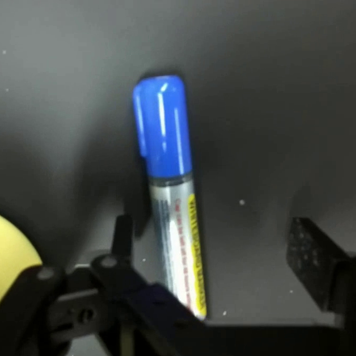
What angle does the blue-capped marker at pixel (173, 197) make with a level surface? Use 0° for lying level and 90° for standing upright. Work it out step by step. Ends: upper (155, 76); lower (191, 321)
Axis, lower to upper (right, down, forward): [-0.13, -0.94, -0.31]
Up: [0.09, 0.33, -0.94]
Result: 2°
